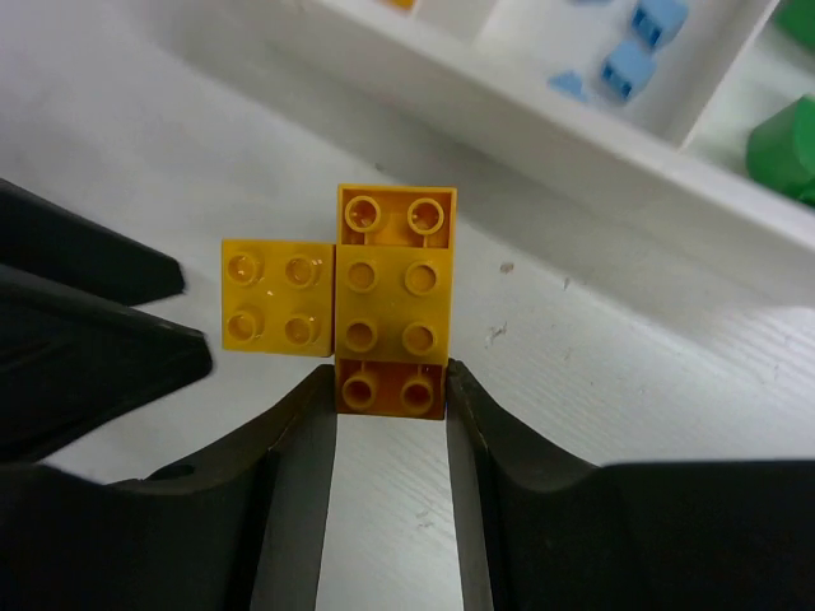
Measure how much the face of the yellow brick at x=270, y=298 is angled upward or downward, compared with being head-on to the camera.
Downward by 3°.
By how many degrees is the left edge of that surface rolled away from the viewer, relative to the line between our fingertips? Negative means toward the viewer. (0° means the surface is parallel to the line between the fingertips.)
7
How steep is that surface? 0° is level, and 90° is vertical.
5°.
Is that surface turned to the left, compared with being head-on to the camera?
Yes.
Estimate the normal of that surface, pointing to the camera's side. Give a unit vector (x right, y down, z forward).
(-0.14, 0.06, -0.99)
